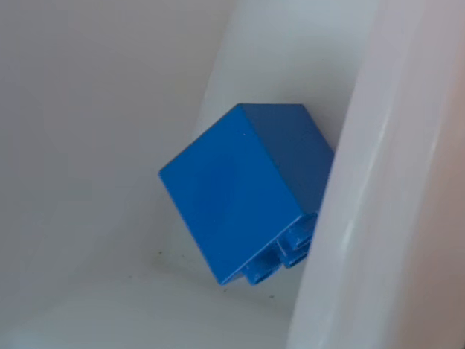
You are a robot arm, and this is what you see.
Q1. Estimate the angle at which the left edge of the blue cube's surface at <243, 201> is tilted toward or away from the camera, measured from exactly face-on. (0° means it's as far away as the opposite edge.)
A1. 38 degrees away.

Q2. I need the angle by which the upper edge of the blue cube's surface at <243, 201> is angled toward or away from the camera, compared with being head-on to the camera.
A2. 8 degrees toward.

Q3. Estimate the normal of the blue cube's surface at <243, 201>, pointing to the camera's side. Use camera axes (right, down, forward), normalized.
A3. (-0.62, 0.07, -0.78)

